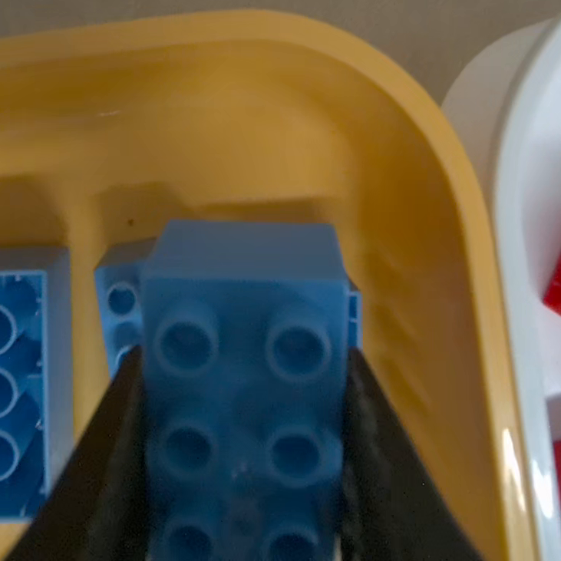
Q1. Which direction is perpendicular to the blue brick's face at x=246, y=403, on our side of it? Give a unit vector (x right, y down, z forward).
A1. [0.04, 0.35, -0.94]

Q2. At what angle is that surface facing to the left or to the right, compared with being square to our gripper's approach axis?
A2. left by 2°

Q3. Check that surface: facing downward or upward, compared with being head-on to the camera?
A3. down

